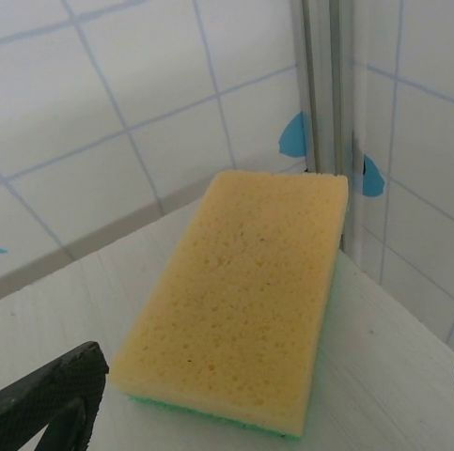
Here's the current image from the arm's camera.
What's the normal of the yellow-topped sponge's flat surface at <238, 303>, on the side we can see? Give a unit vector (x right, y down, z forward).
[-0.24, -0.68, -0.69]
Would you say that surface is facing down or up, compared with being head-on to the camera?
up
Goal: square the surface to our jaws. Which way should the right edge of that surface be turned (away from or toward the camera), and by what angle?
turn it away from the camera by 8°
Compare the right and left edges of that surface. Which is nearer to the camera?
the right edge
